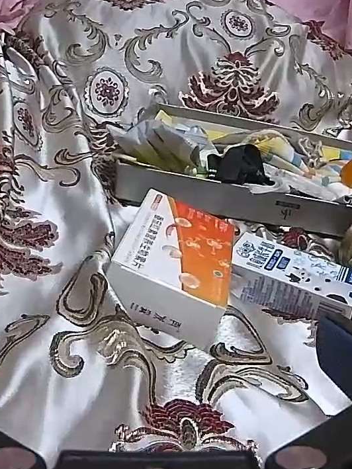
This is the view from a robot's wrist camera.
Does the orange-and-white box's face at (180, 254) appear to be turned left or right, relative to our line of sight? Right.
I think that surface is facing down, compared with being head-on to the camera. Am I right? No.
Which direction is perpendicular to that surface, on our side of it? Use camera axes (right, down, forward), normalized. [0.37, -0.81, -0.45]
